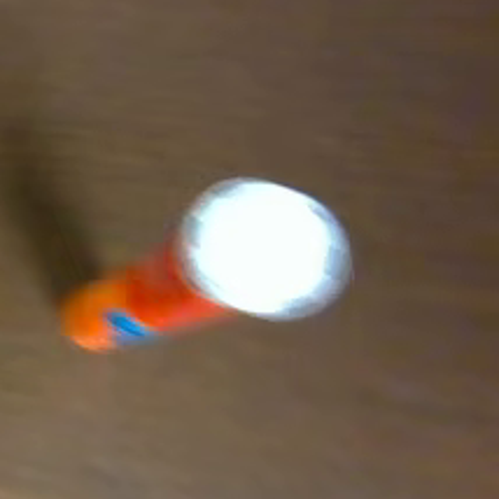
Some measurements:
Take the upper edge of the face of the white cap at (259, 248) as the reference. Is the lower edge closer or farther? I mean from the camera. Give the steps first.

Normal (right, down, forward): [0.48, -0.21, -0.85]
Result: Closer.

